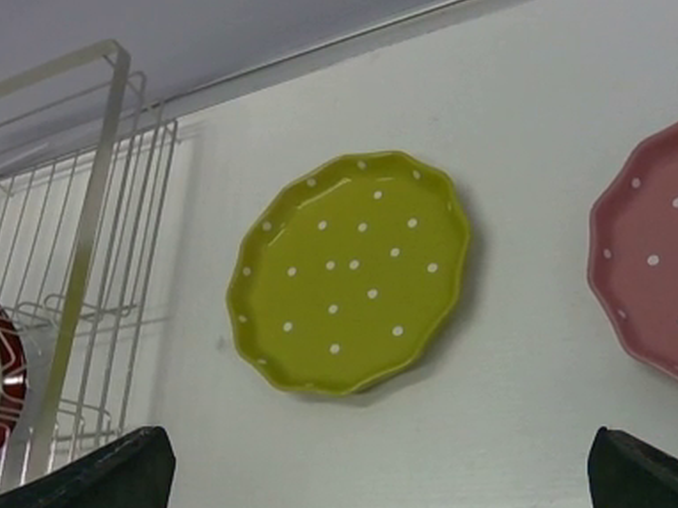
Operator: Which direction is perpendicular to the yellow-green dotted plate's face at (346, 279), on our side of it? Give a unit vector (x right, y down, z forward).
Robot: x=-0.46, y=-0.45, z=-0.76
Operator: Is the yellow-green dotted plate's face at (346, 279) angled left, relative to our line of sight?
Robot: Yes.
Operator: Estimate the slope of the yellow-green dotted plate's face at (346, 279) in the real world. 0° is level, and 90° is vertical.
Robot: 1°.
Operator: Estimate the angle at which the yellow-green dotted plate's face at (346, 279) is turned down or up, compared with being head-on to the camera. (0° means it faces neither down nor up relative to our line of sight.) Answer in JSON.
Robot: {"direction": "up", "degrees": 29}
